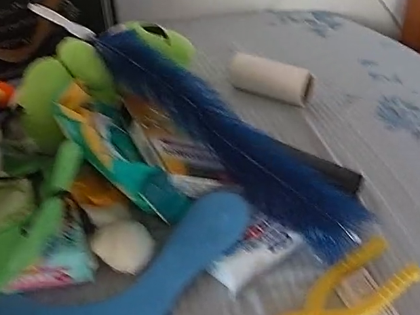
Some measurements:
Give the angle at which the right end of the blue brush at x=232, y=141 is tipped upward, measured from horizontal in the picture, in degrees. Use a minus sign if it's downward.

-40

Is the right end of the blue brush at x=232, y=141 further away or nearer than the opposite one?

nearer

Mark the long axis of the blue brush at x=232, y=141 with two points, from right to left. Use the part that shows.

x=361, y=255 and x=97, y=36

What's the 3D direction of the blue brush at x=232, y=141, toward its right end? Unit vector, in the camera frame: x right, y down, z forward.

x=0.72, y=0.62, z=-0.30

